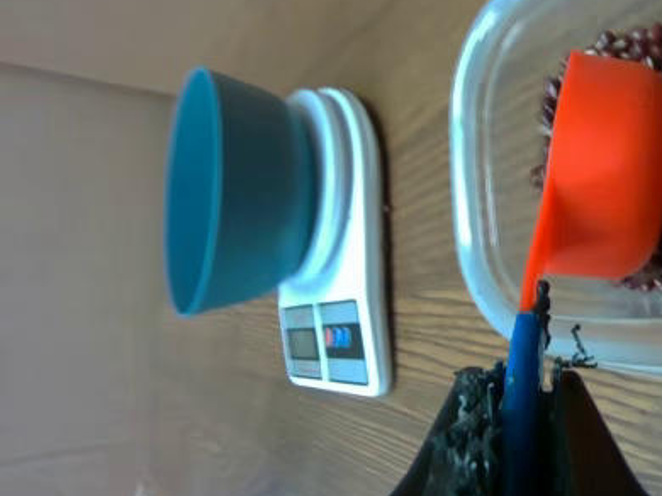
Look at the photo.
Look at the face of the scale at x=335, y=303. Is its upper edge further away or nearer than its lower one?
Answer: Nearer
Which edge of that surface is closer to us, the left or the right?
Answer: Right
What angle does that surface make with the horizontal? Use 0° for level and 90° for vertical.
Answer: 8°
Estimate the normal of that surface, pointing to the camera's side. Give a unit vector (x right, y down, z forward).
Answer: x=-0.91, y=0.11, z=-0.40
